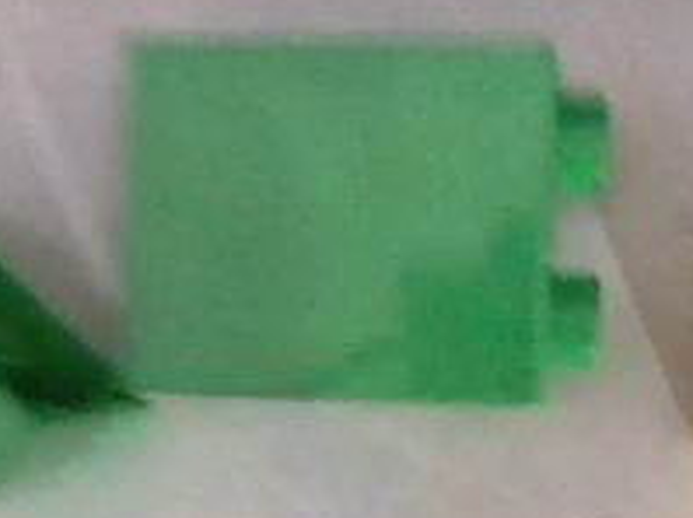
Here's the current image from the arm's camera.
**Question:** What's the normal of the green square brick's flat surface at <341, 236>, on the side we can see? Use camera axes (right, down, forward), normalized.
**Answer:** x=-0.14, y=-0.05, z=-0.99

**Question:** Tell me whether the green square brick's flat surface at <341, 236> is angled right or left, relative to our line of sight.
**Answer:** Left

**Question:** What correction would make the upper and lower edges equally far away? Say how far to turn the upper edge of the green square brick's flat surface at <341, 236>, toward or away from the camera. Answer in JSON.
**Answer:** {"turn": "toward", "degrees": 4}

